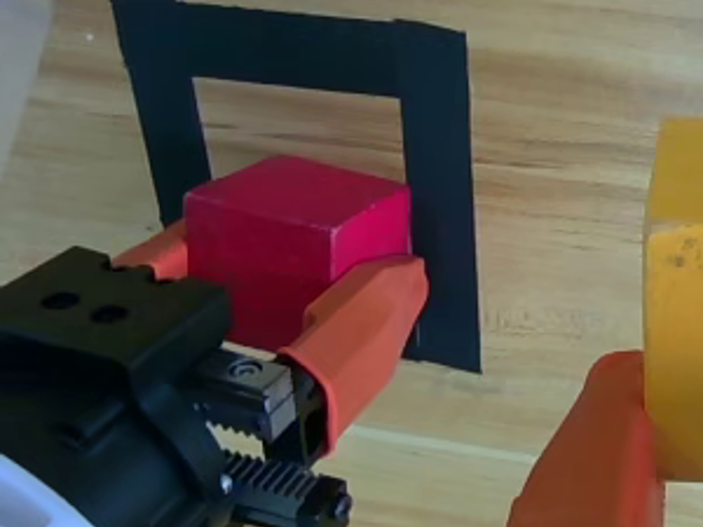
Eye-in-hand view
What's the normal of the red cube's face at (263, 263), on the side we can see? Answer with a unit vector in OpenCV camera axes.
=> (-0.49, 0.37, -0.79)
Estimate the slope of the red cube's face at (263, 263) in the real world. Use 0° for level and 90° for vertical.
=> 1 degree
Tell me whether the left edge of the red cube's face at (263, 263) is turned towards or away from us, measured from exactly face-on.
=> away
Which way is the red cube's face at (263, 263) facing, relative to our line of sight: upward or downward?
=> down
